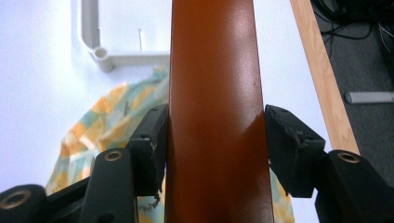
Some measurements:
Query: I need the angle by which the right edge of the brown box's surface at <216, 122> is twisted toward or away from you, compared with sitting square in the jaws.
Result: 0 degrees.
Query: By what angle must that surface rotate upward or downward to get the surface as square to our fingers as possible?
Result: Turn it down by 33 degrees.
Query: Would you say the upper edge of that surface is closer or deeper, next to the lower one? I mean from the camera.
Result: Deeper.
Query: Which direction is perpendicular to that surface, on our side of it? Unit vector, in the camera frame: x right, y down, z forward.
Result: [0.00, -0.26, -0.97]
